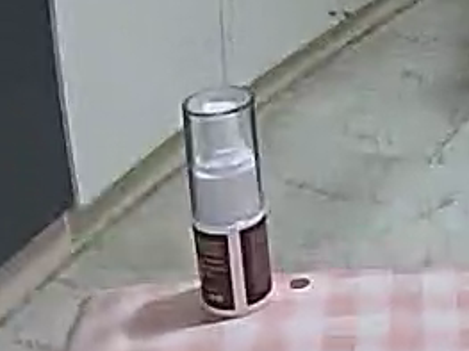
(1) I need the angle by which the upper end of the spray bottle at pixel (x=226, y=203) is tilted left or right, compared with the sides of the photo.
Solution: 7 degrees left
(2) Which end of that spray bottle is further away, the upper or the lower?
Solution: lower
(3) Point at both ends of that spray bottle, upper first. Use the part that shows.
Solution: (x=213, y=90) and (x=242, y=317)
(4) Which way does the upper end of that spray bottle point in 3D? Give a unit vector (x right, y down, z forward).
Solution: x=-0.14, y=-0.95, z=-0.27
